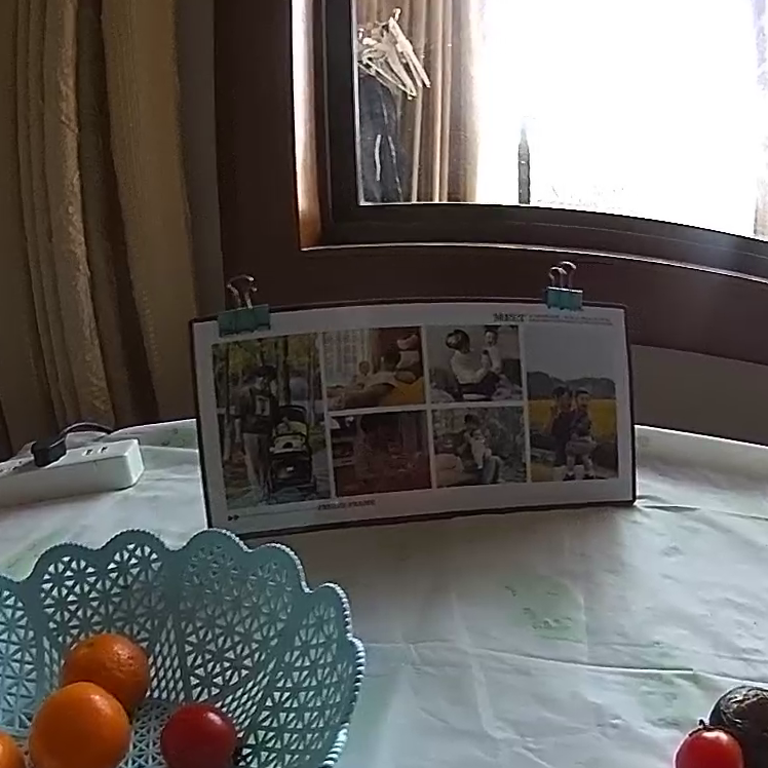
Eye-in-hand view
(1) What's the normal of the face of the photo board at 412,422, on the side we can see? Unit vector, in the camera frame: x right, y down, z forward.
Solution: [0.13, -0.08, -0.99]
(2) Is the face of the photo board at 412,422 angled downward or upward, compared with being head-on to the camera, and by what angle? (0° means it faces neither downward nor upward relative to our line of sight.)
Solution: up by 1 deg
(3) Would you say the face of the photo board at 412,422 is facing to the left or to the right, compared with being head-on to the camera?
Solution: right
